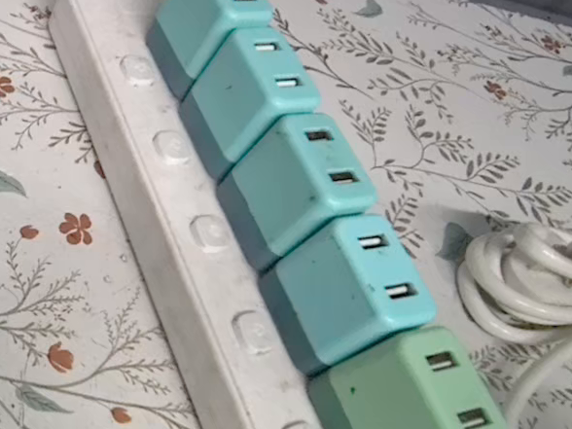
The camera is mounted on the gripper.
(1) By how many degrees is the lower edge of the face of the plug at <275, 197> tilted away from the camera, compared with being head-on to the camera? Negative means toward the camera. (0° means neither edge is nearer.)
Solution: 5
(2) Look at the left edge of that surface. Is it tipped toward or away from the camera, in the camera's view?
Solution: away
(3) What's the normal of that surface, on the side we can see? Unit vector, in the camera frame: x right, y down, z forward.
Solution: x=-0.70, y=0.08, z=-0.71
